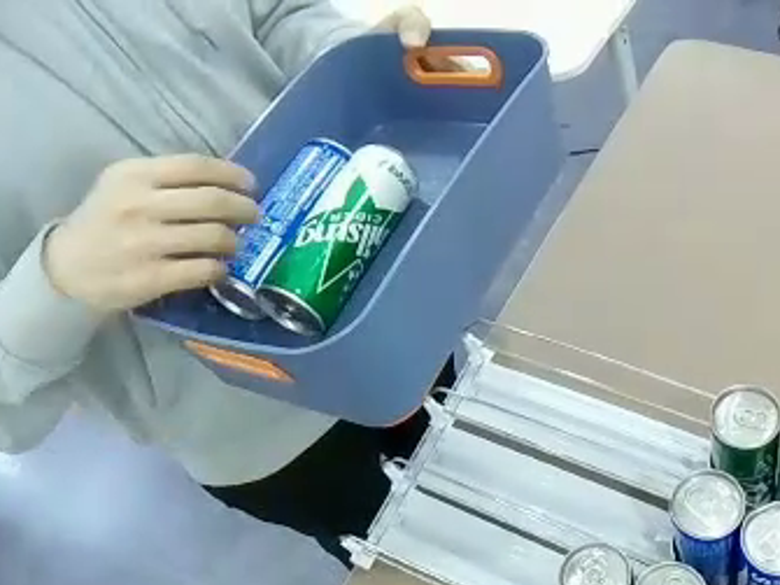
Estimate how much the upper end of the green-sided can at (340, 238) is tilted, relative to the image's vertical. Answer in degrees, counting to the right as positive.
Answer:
33
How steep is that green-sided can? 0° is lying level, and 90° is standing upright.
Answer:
2°
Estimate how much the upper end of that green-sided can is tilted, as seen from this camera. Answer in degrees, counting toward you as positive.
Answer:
-23
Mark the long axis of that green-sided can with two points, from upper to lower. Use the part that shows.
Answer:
(398, 153) and (285, 326)
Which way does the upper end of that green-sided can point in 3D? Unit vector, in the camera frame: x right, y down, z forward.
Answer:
[0.48, -0.80, 0.37]
